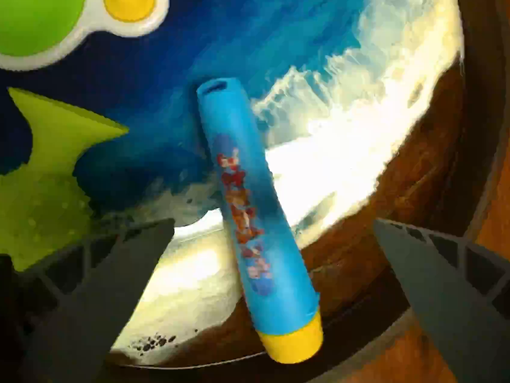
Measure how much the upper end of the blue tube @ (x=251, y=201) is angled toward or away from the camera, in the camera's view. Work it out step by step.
Ends: upper (x=216, y=79); lower (x=290, y=333)
Axis, lower to upper (right, down, forward): (-0.28, -0.96, -0.07)
Result: 7 degrees toward.
